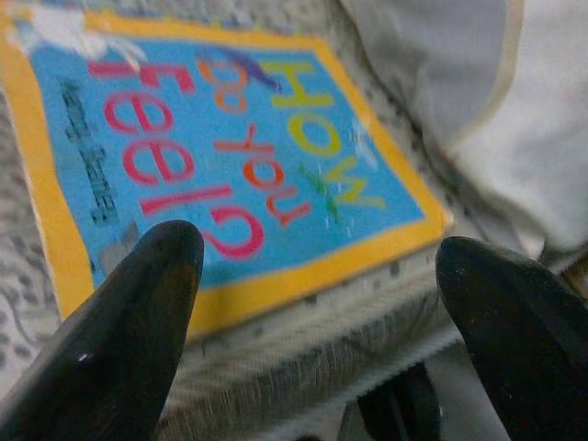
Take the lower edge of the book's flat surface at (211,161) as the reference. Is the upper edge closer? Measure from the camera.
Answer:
nope
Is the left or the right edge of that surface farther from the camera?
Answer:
the right edge
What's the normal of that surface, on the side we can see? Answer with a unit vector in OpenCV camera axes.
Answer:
(0.35, -0.52, -0.78)
